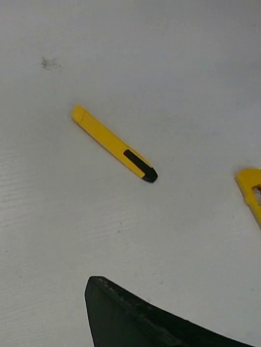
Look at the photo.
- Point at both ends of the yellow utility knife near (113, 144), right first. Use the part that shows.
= (155, 180) and (72, 109)
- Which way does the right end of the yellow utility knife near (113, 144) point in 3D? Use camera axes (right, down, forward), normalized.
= [0.74, 0.67, 0.07]
